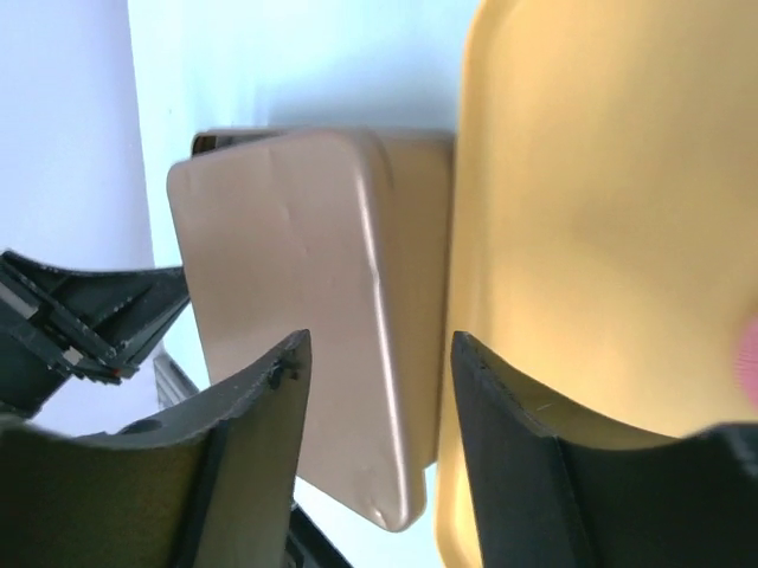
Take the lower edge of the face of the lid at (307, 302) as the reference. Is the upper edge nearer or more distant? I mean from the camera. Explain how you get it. Normal (right, down, forward): (-0.72, 0.22, -0.65)
Result: Nearer.
